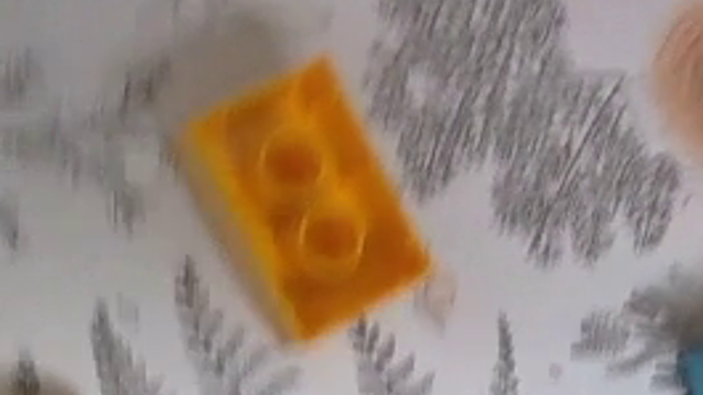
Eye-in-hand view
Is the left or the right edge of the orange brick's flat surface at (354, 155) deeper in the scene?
The right edge.

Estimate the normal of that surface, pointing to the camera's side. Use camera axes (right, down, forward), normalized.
x=0.25, y=-0.08, z=-0.97

